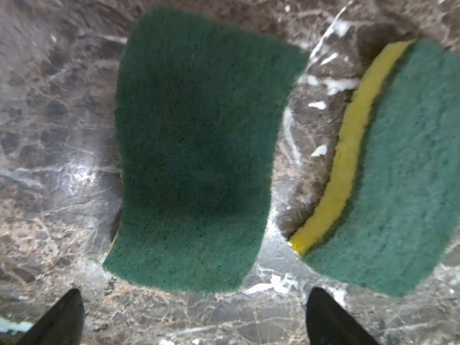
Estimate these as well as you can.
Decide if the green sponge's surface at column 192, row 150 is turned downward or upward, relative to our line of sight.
down
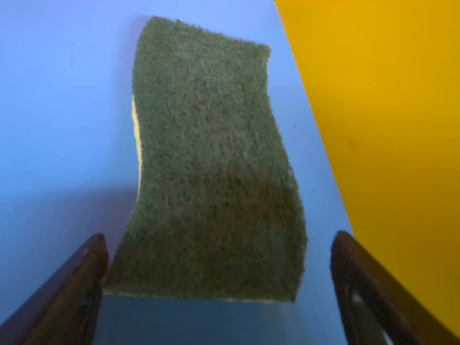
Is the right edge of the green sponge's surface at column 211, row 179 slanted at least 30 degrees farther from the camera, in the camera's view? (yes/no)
no
